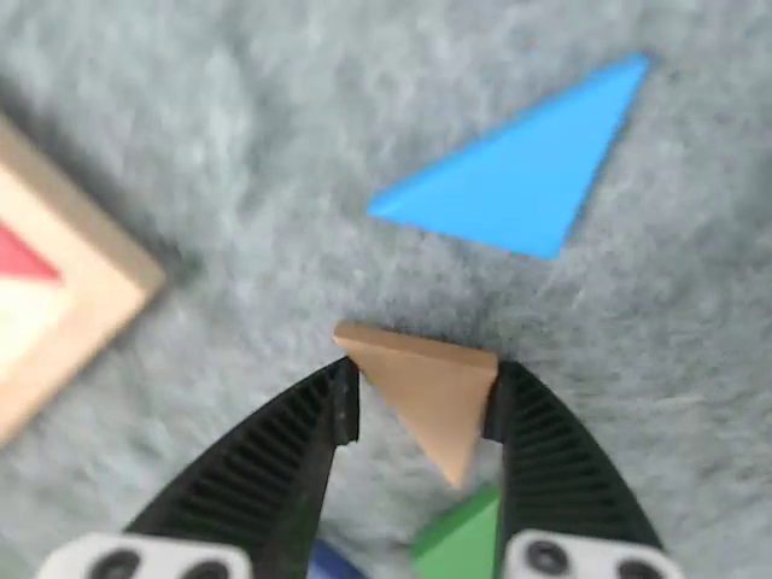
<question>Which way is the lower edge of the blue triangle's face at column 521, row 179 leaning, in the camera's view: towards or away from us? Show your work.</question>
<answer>Normal (right, down, forward): [-0.08, 0.49, -0.87]
Result: away from us</answer>
